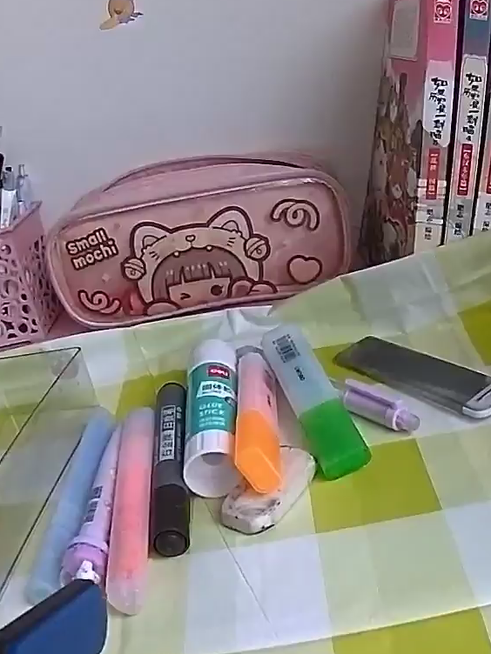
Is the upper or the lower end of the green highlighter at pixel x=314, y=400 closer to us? lower
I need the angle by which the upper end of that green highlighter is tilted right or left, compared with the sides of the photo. 27 degrees left
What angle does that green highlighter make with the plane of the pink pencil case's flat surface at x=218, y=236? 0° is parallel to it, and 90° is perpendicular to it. 75 degrees
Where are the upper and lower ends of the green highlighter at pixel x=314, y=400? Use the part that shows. x=277, y=328 and x=350, y=473
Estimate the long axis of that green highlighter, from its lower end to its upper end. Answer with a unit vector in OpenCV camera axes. [-0.23, -0.53, 0.82]
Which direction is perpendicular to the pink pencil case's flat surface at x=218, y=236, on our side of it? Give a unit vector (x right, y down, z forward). [0.05, 0.38, -0.93]
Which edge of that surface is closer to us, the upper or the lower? upper
